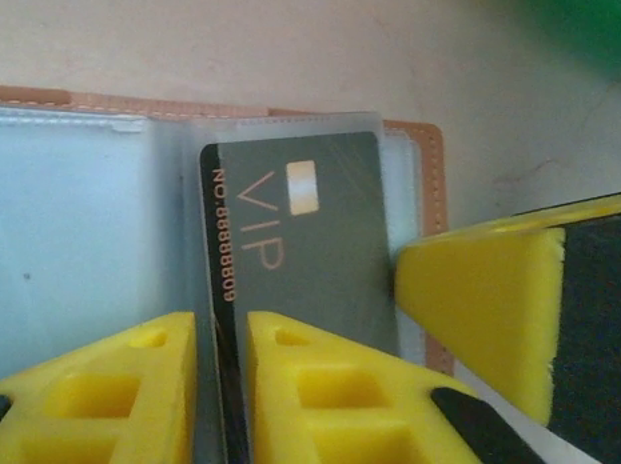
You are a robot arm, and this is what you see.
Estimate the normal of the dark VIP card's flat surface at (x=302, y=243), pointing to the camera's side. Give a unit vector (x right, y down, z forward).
x=0.71, y=0.04, z=-0.71
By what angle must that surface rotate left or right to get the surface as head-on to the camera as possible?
turn it left by 44°
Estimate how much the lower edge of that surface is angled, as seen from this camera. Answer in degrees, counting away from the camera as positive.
5
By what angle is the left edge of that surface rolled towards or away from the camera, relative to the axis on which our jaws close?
towards by 35°
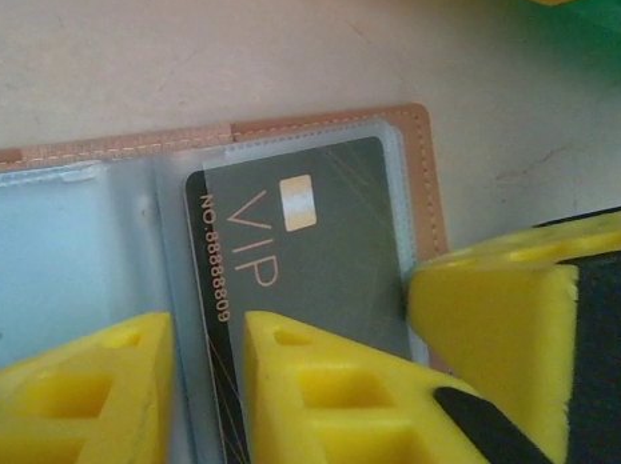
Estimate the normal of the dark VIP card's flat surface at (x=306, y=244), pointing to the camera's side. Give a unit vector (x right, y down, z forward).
x=0.61, y=0.02, z=-0.80
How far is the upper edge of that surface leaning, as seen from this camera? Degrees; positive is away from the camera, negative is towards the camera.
-3
